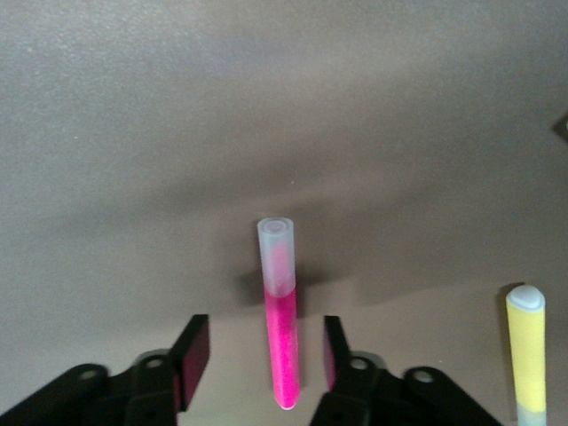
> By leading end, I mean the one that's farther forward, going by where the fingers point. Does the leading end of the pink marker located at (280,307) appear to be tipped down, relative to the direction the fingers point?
yep
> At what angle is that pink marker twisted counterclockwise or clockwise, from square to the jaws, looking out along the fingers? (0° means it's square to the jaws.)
1° counterclockwise
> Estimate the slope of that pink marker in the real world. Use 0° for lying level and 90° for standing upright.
2°
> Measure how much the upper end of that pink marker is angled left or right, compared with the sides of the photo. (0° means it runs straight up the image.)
4° left
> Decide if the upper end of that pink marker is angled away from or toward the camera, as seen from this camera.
toward the camera
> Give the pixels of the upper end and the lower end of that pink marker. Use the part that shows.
(274,217) and (287,409)
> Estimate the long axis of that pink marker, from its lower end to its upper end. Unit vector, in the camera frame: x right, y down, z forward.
[-0.04, -0.88, -0.47]
